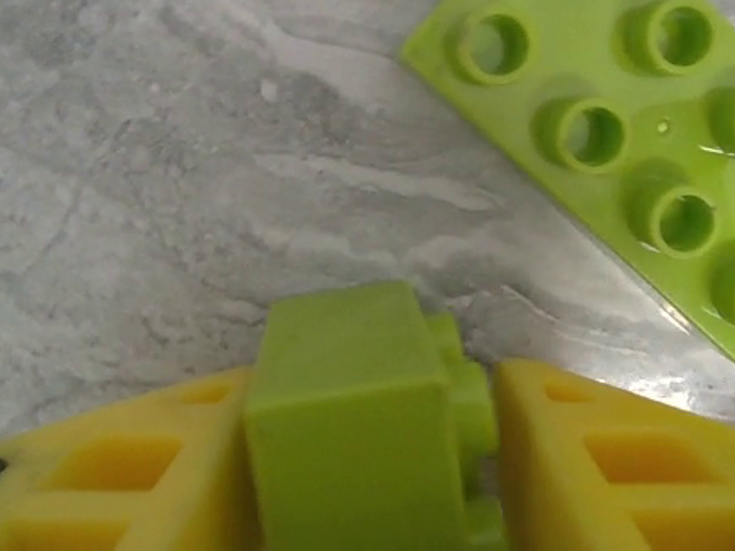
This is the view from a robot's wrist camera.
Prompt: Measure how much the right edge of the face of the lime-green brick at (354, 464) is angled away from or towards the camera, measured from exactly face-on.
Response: 2° away from the camera

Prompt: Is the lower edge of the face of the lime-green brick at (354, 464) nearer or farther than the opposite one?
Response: farther

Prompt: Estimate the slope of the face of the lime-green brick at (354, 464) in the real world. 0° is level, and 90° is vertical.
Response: 3°

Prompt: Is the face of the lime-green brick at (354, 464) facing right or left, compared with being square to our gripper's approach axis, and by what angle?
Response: 4° right

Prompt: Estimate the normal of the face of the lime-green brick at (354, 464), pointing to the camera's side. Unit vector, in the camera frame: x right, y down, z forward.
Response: x=0.05, y=0.30, z=-0.95

